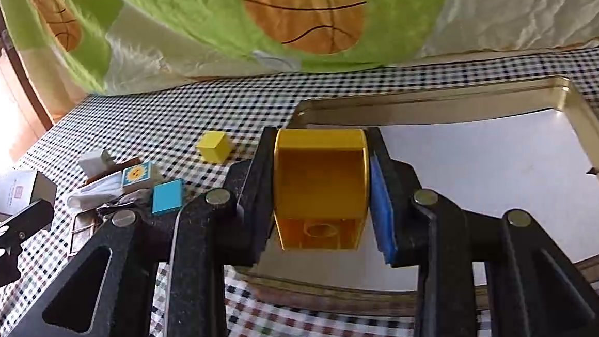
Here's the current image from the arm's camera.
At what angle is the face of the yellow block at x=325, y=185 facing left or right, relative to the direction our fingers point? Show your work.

Normal (right, down, forward): x=-0.09, y=-0.07, z=-0.99
Fingers: x=0.05, y=-0.58, z=0.81
Result: left by 3°

